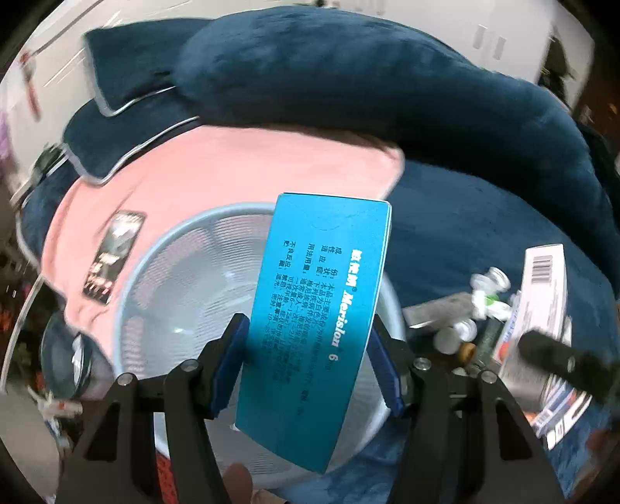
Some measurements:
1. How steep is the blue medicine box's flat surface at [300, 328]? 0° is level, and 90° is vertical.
33°
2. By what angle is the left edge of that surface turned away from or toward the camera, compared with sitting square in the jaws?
22° away from the camera
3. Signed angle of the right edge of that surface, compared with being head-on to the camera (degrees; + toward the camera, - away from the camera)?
23
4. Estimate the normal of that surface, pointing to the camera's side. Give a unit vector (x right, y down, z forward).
x=-0.36, y=-0.24, z=-0.90
